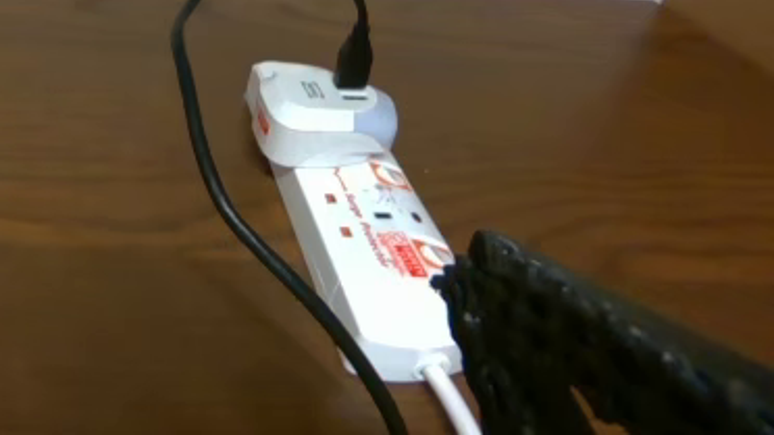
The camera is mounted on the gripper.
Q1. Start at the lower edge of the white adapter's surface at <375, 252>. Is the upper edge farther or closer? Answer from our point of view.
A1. Farther.

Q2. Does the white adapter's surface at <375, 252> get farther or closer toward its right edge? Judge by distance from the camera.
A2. Farther.

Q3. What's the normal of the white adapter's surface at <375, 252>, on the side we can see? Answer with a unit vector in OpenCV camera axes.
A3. (0.28, -0.71, -0.64)

